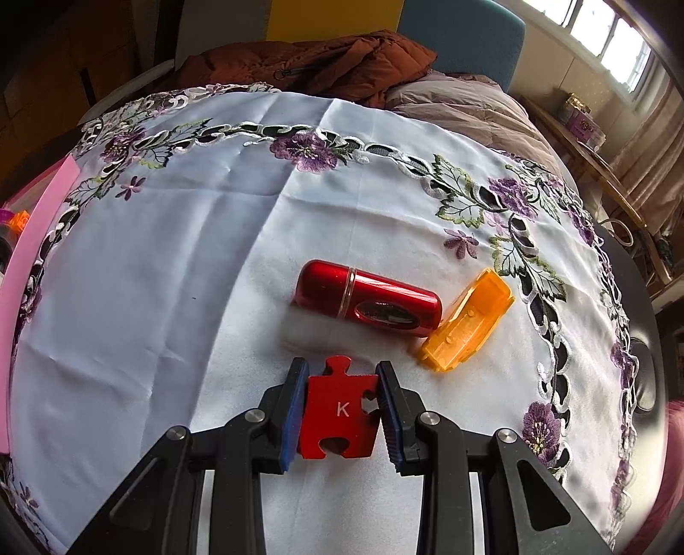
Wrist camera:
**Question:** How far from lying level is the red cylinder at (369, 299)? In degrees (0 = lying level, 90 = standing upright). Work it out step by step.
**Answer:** Ends: right (440, 318); left (297, 281)
Axis, left to right (right, down, forward): x=0.97, y=0.25, z=0.04
Up: x=0.15, y=-0.50, z=-0.85
Result: 0 degrees

